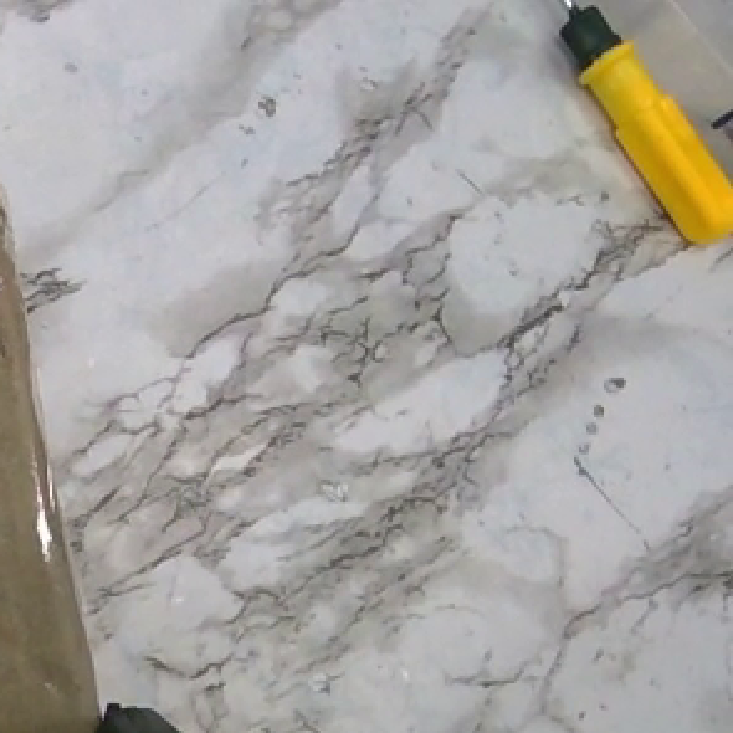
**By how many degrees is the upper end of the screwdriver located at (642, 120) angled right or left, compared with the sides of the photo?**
left by 32 degrees

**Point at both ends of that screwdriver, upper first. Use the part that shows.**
(566, 0) and (718, 239)

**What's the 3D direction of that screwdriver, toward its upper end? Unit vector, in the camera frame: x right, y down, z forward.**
x=-0.54, y=-0.84, z=-0.03

